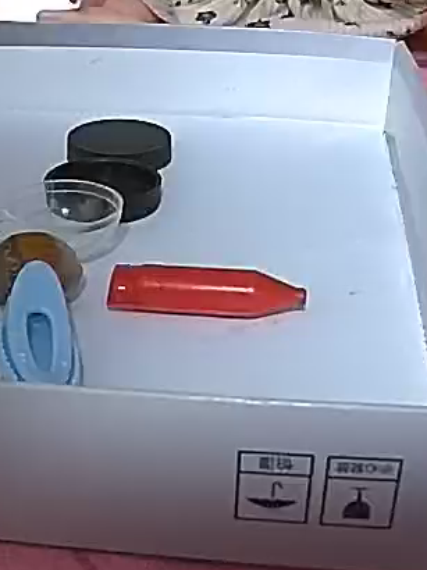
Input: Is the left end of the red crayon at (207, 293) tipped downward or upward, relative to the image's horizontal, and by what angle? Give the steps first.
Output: Ends: left (108, 287); right (306, 299)
Result: Up by 3°.
